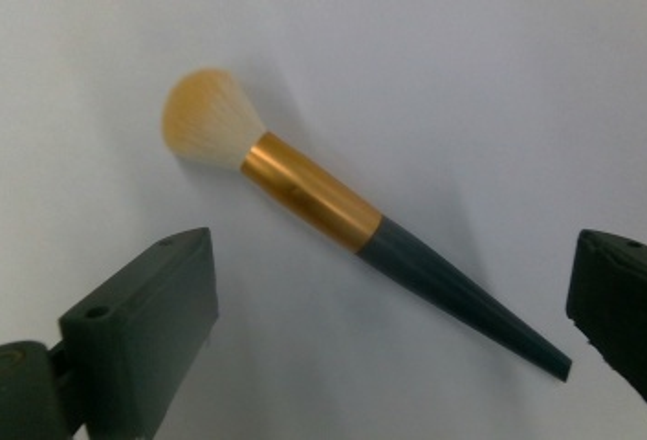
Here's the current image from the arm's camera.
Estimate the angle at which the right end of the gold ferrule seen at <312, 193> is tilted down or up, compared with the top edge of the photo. 36 degrees down.
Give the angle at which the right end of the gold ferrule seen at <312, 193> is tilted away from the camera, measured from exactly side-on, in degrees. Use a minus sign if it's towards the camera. 7
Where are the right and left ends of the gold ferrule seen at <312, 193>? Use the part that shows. <371, 236> and <251, 148>
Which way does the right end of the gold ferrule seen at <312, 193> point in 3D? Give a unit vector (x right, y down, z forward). (0.80, 0.58, 0.17)
